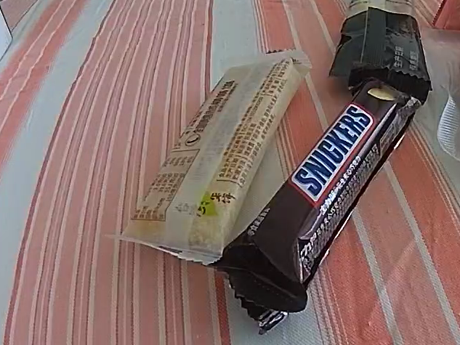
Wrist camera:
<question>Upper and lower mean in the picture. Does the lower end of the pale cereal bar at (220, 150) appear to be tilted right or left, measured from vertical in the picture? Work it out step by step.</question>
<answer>Ends: lower (163, 261); upper (285, 43)
Result: Left</answer>
